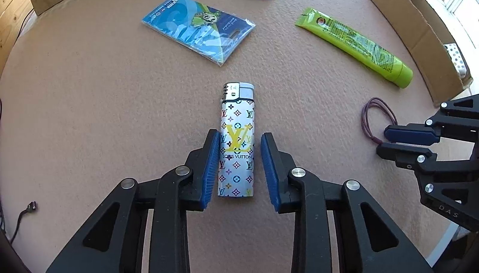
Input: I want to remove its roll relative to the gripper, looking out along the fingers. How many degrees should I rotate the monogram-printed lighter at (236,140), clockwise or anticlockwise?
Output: turn it anticlockwise by 2 deg
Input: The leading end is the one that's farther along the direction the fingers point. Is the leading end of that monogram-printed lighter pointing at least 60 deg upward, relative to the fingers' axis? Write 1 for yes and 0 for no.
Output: 0
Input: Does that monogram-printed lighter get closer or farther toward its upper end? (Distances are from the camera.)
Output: farther
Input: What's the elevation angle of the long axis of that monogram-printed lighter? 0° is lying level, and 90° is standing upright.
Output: 2 deg
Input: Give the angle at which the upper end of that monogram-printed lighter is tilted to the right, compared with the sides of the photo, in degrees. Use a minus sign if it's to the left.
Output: 2
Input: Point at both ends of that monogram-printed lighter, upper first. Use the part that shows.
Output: (239,82) and (235,197)
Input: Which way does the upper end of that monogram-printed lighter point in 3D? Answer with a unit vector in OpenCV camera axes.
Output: [0.03, -0.98, 0.20]
